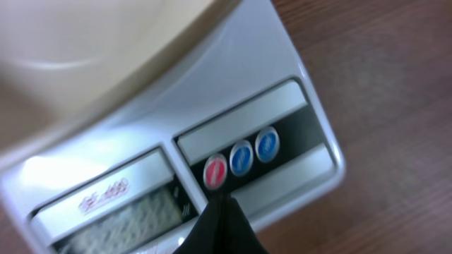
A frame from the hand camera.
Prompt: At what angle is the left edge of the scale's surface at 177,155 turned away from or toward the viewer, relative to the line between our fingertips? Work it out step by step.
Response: Normal (right, down, forward): x=0.12, y=0.06, z=-0.99
Line between the fingertips: x=1.00, y=0.01, z=0.00
Result: Toward by 7°

